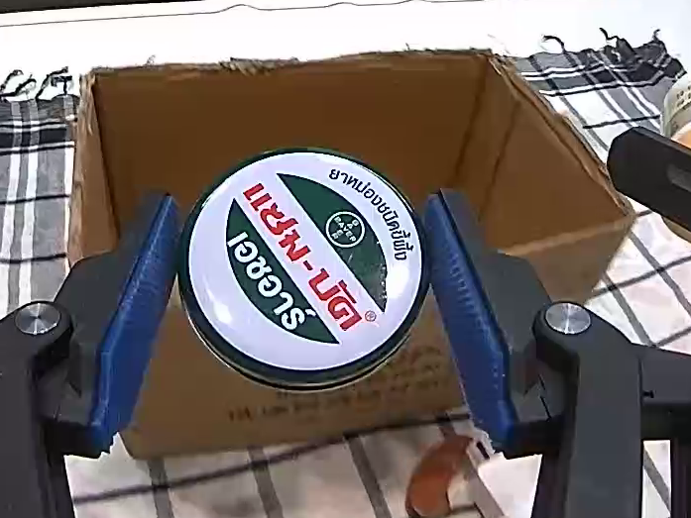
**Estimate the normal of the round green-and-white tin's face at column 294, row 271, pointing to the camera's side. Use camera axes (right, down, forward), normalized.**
(0.13, -0.28, -0.95)

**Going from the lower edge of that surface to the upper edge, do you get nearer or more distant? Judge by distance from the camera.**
more distant

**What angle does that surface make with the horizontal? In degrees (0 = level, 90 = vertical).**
24 degrees

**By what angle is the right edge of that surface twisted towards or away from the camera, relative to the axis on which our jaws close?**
away from the camera by 3 degrees

